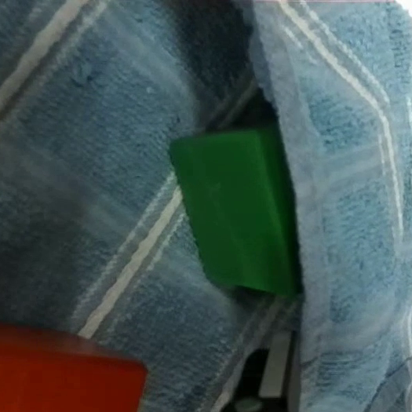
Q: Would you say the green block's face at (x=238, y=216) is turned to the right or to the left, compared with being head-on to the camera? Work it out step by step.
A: Normal (right, down, forward): (-0.80, 0.31, -0.51)
Result: left
